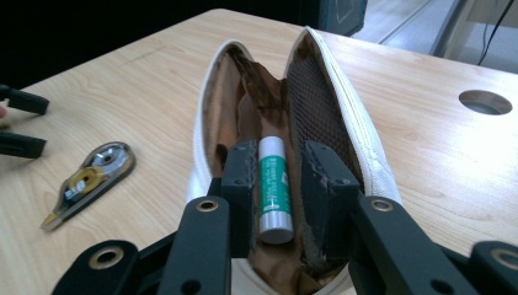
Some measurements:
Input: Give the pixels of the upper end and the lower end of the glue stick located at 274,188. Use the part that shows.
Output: 270,136 and 277,243
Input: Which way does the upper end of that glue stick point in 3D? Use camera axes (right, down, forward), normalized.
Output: (-0.01, -0.70, 0.71)
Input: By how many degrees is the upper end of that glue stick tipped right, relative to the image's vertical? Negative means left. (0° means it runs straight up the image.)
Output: -4
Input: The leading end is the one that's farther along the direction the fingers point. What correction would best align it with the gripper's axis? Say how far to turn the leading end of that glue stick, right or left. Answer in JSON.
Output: {"turn": "none", "degrees": 0}
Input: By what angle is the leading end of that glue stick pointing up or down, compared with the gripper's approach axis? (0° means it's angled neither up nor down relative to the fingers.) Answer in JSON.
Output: {"direction": "up", "degrees": 27}
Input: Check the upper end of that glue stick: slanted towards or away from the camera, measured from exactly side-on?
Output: away
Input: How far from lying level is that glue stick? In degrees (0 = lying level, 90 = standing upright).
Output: 0°
